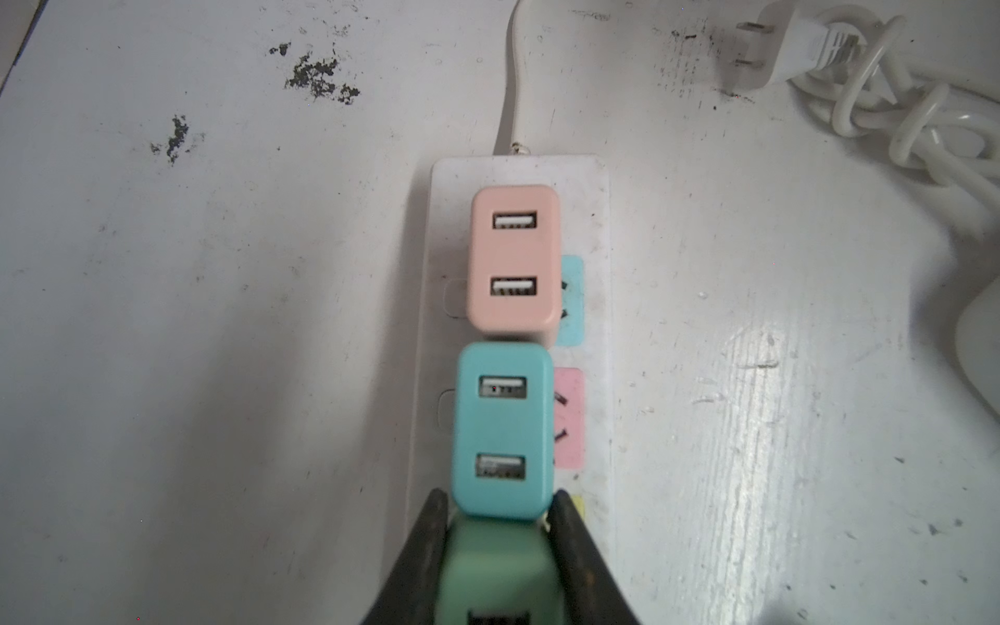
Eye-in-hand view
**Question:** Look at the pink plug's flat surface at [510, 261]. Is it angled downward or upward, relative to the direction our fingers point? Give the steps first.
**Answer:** Normal (right, down, forward): [-0.10, -0.27, -0.96]
Fingers: [-0.02, -0.47, 0.88]
Result: Upward

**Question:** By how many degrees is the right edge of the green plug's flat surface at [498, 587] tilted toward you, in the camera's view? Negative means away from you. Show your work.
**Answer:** Normal (right, down, forward): [-0.07, -0.15, -0.99]
Result: 5

